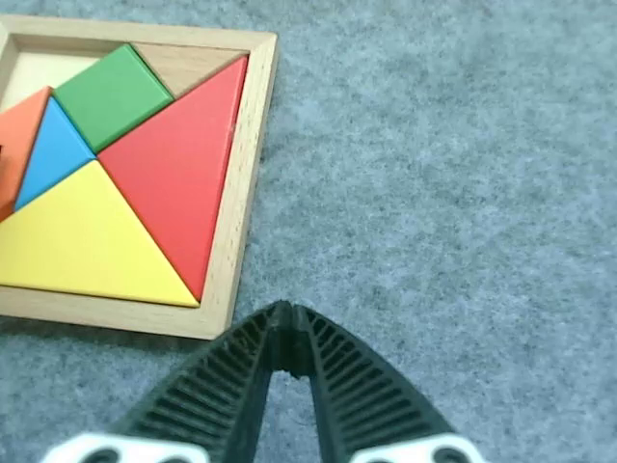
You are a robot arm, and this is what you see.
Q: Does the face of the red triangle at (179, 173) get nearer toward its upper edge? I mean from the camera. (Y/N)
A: N
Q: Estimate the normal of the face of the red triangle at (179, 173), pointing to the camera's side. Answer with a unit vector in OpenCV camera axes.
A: (-0.04, -0.28, -0.96)
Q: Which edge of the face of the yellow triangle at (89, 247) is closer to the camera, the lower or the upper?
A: The lower edge.
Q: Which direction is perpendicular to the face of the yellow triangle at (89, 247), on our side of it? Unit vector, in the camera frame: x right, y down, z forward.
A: (-0.05, -0.27, -0.96)
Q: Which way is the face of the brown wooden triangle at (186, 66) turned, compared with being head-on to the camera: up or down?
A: Up.
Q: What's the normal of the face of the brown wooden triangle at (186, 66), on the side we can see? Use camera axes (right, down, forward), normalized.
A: (-0.05, -0.31, -0.95)
